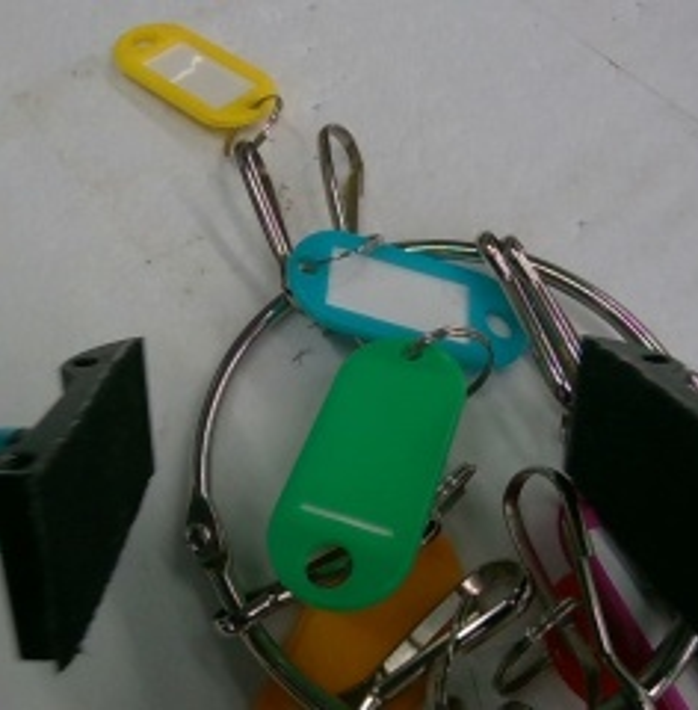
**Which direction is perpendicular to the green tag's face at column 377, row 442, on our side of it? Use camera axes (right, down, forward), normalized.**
(-0.04, -0.61, -0.79)

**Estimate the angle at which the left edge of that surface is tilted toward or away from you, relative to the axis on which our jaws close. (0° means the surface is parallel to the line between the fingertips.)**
away by 7 deg

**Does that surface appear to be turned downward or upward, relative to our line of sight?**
up

